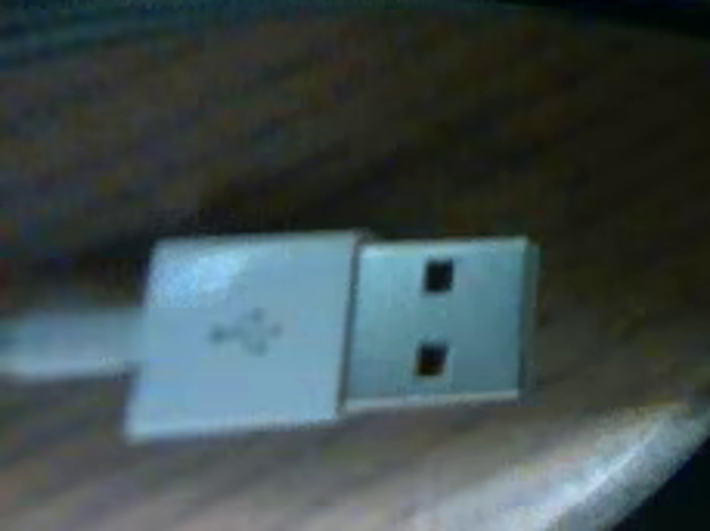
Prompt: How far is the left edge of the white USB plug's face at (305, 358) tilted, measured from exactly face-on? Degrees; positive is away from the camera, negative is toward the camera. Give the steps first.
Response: Normal (right, down, forward): [-0.28, 0.36, -0.89]
Result: 19

